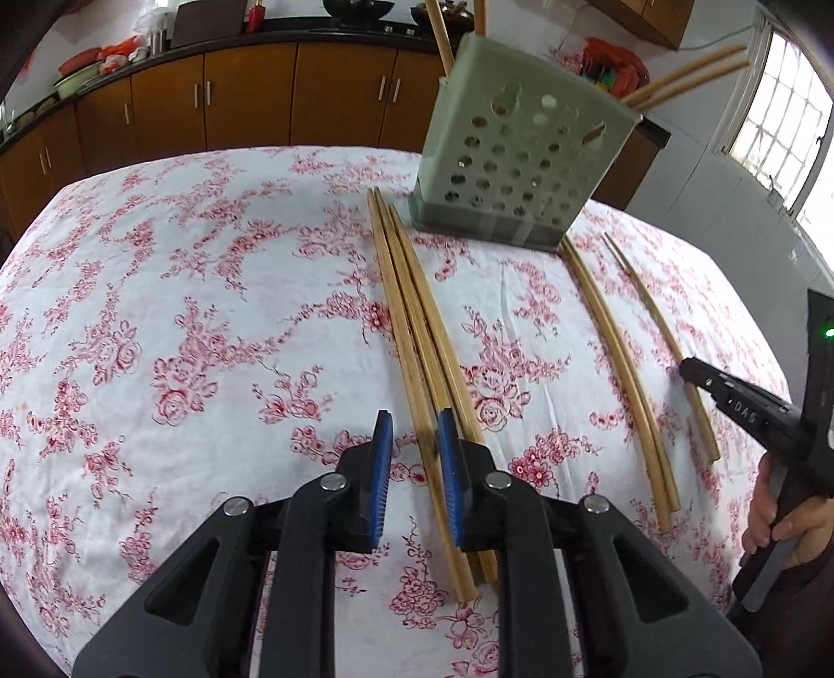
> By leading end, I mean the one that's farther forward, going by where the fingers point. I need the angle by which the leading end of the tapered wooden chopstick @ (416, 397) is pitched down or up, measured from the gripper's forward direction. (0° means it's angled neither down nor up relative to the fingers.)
Up by 41 degrees.
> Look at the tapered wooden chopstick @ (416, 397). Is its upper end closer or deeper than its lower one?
Deeper.
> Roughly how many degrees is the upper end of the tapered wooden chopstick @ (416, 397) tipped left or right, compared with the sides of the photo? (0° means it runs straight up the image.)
Left by 13 degrees.
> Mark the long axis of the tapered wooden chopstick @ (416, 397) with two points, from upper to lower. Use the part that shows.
(371, 189) and (464, 601)
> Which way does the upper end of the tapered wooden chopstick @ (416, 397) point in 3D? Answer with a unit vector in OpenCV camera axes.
x=-0.20, y=-0.81, z=0.54
